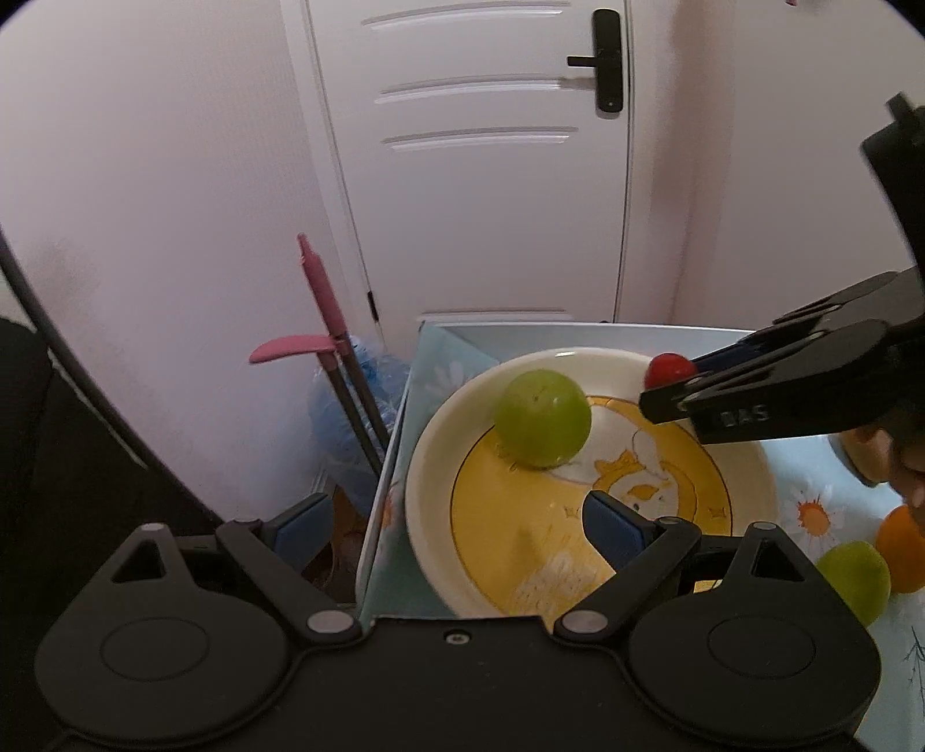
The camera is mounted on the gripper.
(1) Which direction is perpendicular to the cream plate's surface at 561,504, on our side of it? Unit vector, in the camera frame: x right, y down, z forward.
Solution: [-0.08, -0.73, -0.68]
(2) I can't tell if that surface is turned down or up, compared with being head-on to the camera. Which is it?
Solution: up
